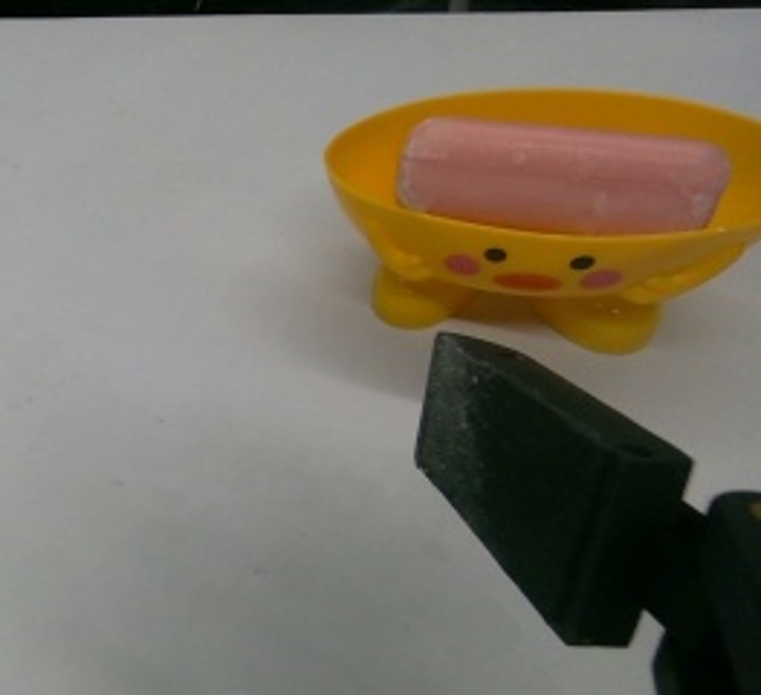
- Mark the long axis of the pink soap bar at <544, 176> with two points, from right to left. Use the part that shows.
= <721, 196> and <401, 159>
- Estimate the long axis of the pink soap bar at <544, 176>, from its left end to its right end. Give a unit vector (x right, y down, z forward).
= [0.98, 0.21, 0.02]
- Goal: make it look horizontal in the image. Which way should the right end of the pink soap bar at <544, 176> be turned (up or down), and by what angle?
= Turn it up by 7 degrees
